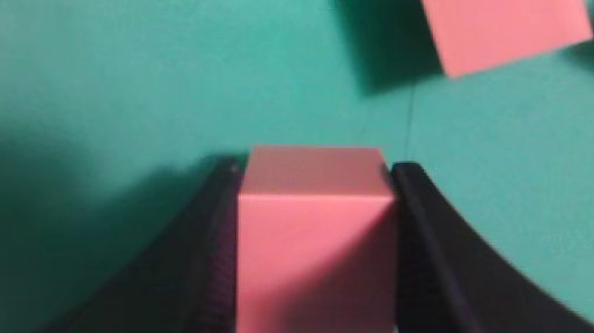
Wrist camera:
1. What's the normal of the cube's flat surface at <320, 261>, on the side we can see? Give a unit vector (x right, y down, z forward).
x=-0.01, y=0.33, z=-0.94
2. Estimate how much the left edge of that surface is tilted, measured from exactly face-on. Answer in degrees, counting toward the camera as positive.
2
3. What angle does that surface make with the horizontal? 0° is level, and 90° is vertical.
13°
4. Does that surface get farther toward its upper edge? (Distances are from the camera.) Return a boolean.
false
